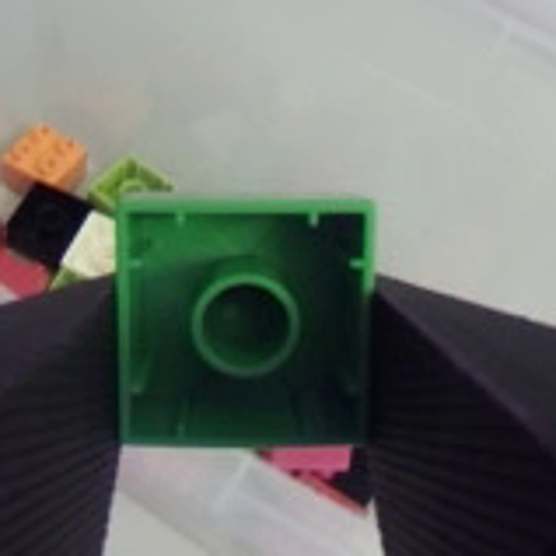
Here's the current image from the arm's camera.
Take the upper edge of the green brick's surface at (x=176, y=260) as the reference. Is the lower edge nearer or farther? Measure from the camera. farther
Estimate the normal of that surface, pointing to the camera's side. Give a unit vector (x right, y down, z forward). [0.14, 0.17, -0.98]
